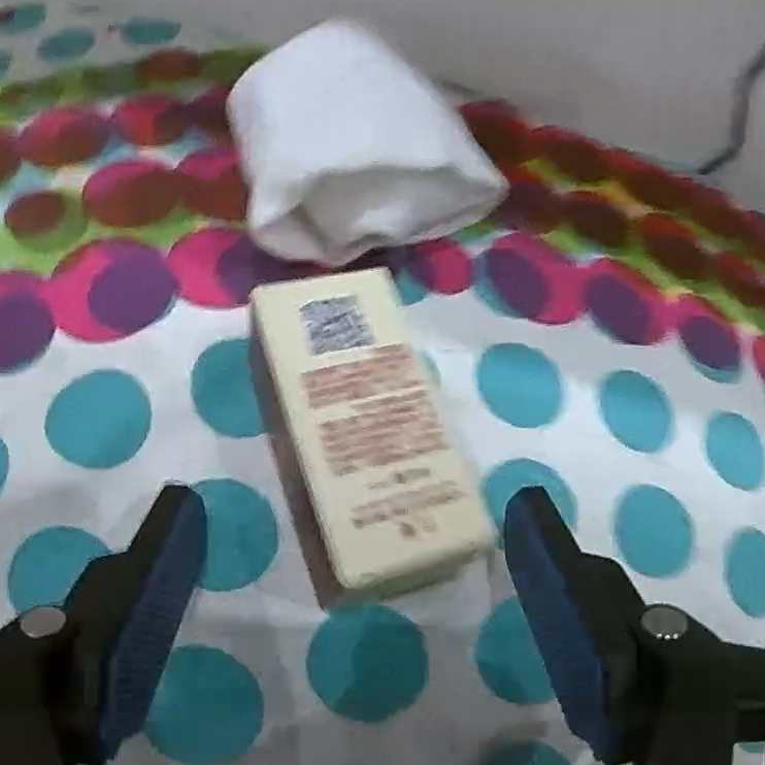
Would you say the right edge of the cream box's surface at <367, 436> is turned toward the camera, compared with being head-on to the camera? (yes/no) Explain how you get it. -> Normal (right, down, forward): [0.19, -0.48, -0.85]
Result: no
